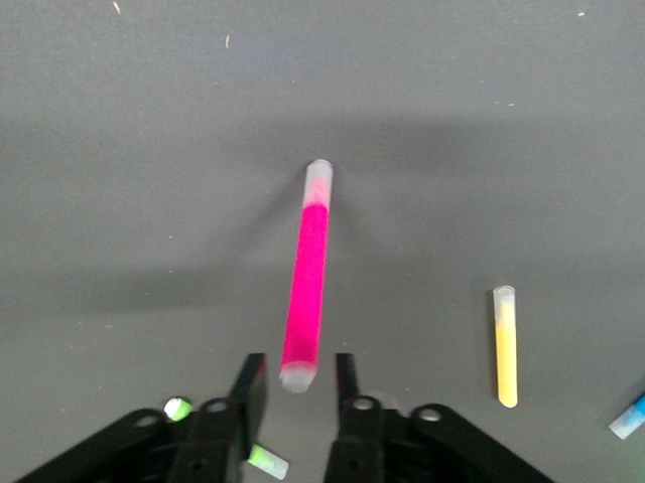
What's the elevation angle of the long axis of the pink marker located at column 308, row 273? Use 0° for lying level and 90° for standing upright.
73 deg

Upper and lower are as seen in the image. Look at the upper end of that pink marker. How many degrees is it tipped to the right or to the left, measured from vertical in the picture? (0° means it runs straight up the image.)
To the right by 6 deg

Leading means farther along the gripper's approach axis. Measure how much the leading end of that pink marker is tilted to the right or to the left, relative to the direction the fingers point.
To the right by 4 deg

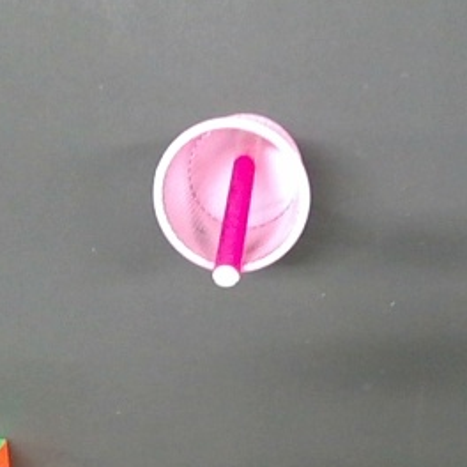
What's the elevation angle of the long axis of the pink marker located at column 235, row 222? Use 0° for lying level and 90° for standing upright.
54 deg

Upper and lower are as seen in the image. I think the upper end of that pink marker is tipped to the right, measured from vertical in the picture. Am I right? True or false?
True

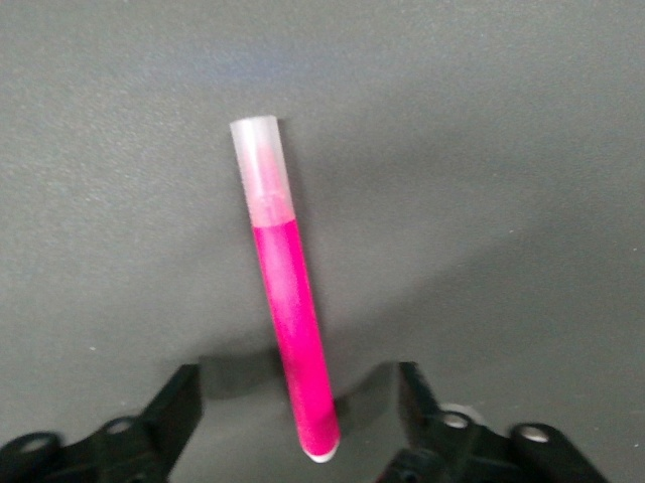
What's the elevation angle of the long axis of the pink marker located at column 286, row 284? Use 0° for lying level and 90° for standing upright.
3 deg

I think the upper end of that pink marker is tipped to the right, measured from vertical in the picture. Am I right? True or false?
False

